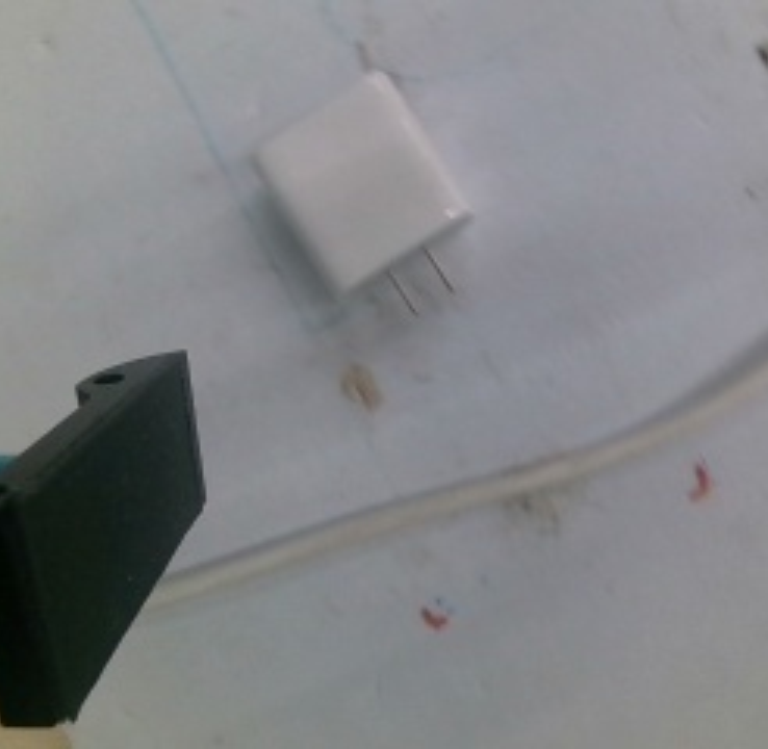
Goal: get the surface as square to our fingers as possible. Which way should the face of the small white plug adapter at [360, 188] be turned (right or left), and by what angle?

Turn it right by 3°.

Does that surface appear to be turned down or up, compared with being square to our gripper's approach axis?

Up.

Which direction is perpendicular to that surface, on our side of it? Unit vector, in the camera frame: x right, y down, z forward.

(-0.12, 0.02, -0.99)

